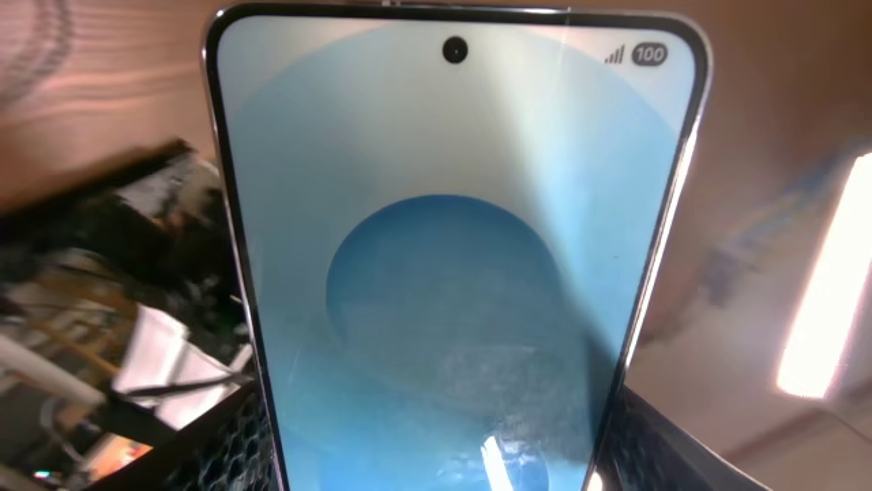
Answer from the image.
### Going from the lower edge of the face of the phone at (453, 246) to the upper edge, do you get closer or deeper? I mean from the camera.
Closer

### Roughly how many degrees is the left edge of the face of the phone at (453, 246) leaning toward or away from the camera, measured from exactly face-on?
0°

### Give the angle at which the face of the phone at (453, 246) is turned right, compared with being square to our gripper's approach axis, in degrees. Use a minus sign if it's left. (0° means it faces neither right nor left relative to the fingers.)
-2

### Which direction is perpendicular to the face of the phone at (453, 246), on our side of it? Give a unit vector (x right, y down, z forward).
x=-0.03, y=0.39, z=-0.92

